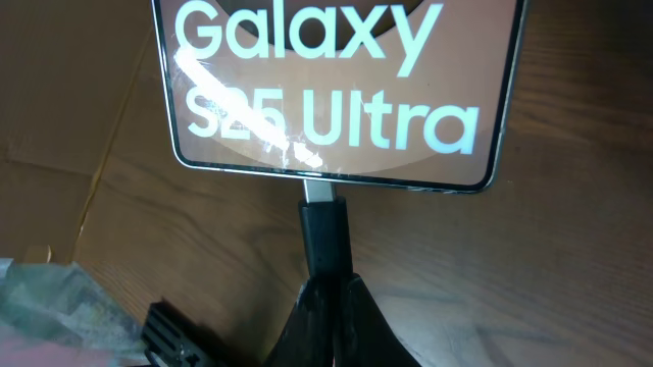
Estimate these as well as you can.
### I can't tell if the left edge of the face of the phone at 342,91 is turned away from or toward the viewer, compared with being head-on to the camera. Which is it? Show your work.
Normal (right, down, forward): x=-0.19, y=0.27, z=-0.94
Result: Away

